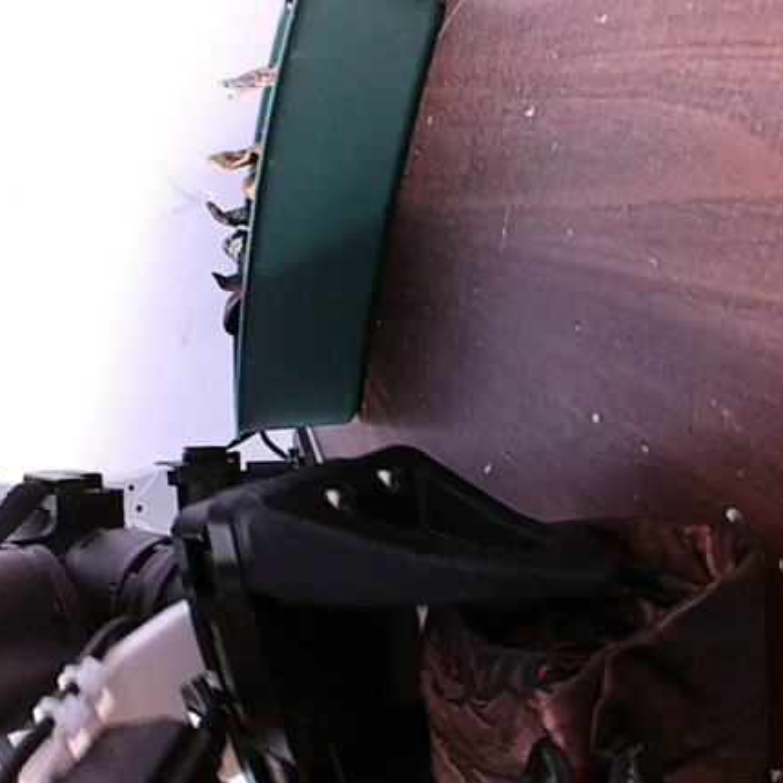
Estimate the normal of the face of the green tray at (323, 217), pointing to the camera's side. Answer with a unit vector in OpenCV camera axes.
[0.34, 0.45, -0.82]

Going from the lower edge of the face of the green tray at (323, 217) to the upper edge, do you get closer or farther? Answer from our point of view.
closer

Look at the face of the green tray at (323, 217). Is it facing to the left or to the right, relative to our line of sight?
right

